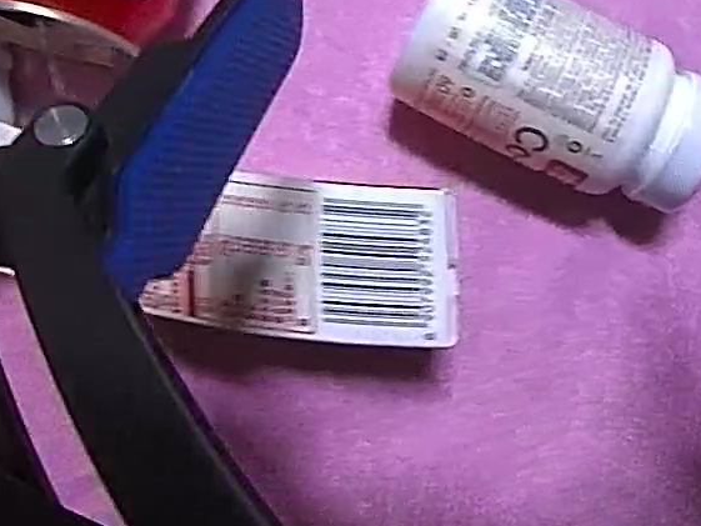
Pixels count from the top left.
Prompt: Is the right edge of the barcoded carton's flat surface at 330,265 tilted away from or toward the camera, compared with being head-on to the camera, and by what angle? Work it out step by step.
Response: Normal (right, down, forward): (-0.04, 0.04, -1.00)
Result: 4 degrees toward the camera.

